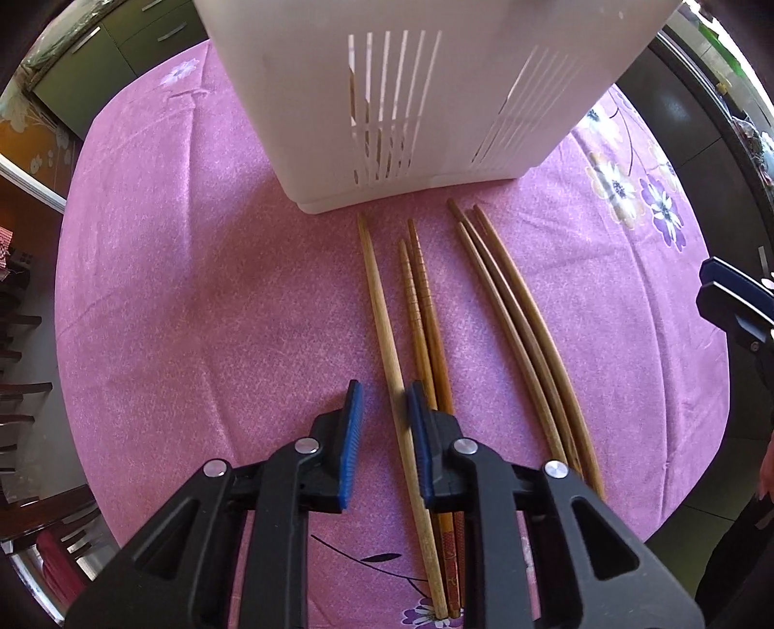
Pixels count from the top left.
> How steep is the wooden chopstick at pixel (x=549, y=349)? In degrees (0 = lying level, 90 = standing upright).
0°
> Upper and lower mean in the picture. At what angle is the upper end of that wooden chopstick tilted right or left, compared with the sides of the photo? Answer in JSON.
{"direction": "left", "degrees": 23}
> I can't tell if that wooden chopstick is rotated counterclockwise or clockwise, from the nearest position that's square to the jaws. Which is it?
counterclockwise
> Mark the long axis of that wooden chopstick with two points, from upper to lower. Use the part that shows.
(x=472, y=206) and (x=598, y=501)
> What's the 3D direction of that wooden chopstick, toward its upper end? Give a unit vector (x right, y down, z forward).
x=-0.46, y=-0.88, z=0.10
